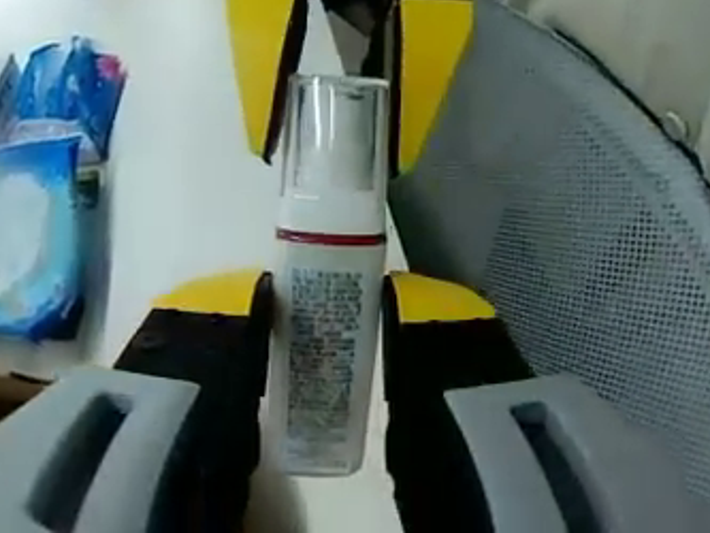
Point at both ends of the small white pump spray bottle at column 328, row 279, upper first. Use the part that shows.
column 343, row 77 and column 310, row 475
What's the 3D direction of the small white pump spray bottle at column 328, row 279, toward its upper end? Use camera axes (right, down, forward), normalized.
x=0.07, y=-0.99, z=-0.11
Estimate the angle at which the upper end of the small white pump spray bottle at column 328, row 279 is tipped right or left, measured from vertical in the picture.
5° right
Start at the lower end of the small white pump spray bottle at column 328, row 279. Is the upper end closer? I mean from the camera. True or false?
true
